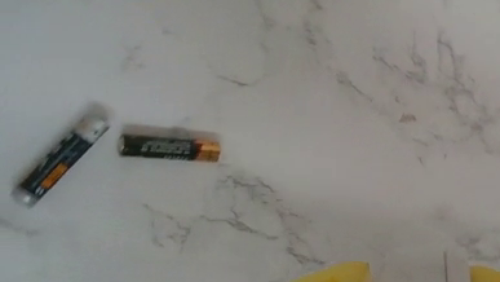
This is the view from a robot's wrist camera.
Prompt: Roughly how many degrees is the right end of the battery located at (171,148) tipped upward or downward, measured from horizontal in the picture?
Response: Down by 3 degrees.

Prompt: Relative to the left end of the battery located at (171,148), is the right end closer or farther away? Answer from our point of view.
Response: Farther away.

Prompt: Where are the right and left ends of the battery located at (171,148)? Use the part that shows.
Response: (220,150) and (119,145)

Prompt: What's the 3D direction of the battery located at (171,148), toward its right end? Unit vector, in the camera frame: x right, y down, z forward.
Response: (0.91, 0.07, 0.40)

